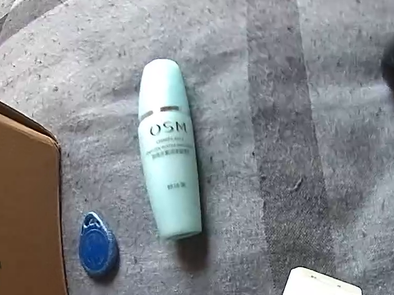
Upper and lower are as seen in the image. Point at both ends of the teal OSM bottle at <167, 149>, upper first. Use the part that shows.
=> <157, 59> and <185, 238>
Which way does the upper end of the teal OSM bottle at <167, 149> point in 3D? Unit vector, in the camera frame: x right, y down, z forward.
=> (-0.19, -0.92, 0.35)
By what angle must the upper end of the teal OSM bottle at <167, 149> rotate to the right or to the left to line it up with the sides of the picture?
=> turn it 9° right
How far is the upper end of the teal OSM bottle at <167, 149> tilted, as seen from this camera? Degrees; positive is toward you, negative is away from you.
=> -23
